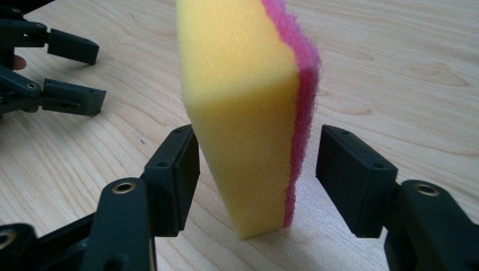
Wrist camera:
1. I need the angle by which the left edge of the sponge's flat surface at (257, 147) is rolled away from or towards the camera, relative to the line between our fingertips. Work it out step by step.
Normal (right, down, forward): (0.13, 0.79, -0.60)
Line between the fingertips: (1.00, 0.01, 0.01)
Result: 7 degrees towards the camera
